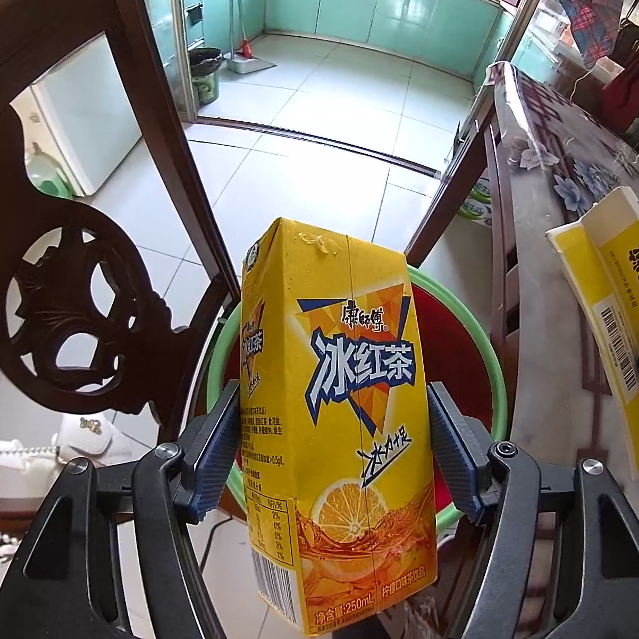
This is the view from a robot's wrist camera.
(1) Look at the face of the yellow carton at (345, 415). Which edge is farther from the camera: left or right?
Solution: Right
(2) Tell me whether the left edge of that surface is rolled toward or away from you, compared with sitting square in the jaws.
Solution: Toward
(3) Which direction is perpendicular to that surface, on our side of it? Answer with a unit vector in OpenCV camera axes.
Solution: x=0.48, y=-0.28, z=-0.83
